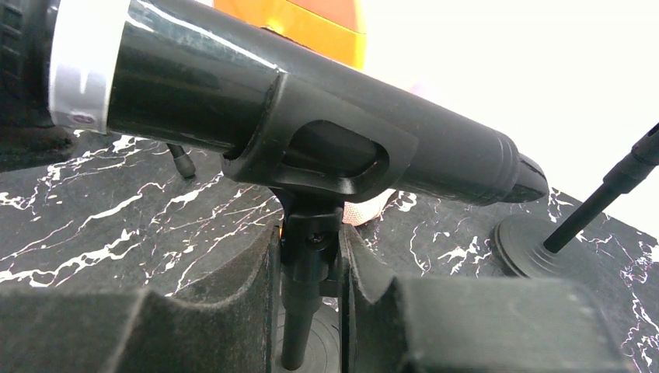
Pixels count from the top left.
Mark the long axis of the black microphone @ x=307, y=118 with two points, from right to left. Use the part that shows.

x=548, y=189 and x=14, y=32

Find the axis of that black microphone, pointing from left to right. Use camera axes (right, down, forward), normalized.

[0.85, 0.16, 0.51]

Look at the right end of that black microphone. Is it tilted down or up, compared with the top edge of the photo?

down

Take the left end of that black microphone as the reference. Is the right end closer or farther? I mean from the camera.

farther

